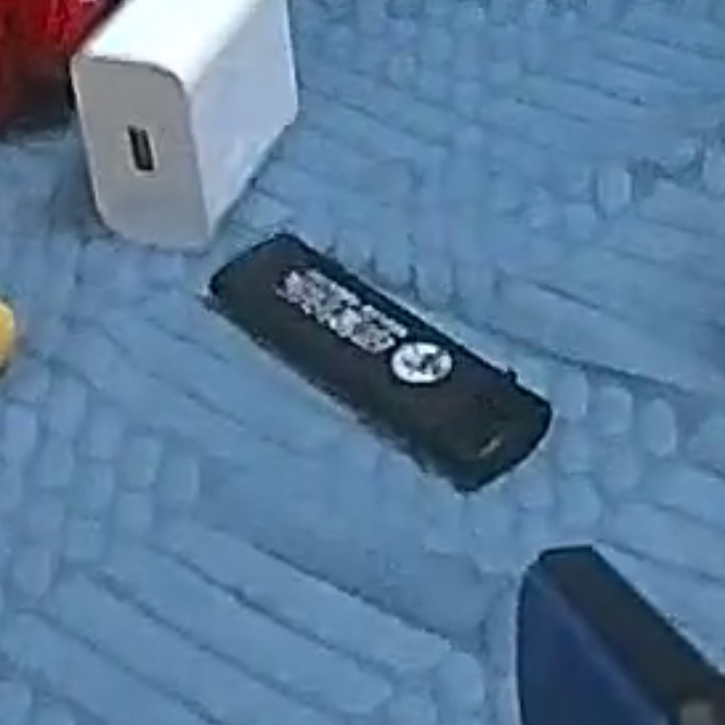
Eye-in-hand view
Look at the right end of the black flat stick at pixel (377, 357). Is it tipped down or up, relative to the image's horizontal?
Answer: Down.
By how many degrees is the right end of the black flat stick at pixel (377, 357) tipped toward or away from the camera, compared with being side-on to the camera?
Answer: Toward by 35 degrees.
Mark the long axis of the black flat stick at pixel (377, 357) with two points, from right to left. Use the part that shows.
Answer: (526, 464) and (228, 251)
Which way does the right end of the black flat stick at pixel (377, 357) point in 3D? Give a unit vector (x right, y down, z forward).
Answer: [0.67, 0.48, -0.57]
